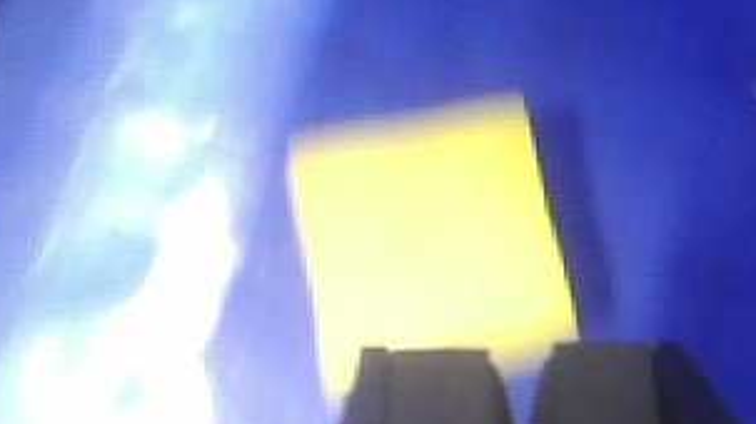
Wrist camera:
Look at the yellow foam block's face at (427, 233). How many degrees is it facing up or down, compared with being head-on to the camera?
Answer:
13 degrees up
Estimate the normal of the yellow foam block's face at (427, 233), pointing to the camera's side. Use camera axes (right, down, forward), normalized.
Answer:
[-0.03, -0.24, -0.97]
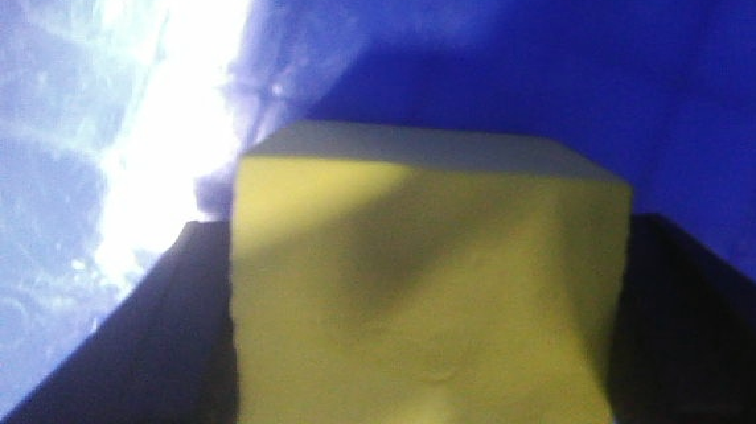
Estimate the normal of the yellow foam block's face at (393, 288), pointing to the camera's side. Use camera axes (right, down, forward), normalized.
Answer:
[-0.02, 0.20, -0.98]
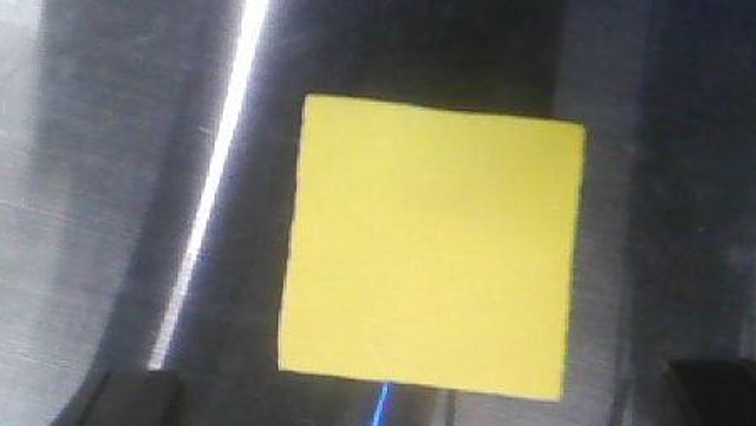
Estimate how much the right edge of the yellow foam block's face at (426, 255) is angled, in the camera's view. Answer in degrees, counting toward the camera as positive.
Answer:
2
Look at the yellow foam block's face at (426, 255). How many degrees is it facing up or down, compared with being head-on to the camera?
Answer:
1 degree up
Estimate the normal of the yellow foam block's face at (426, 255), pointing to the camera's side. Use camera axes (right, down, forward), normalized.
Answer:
[-0.09, -0.07, -0.99]
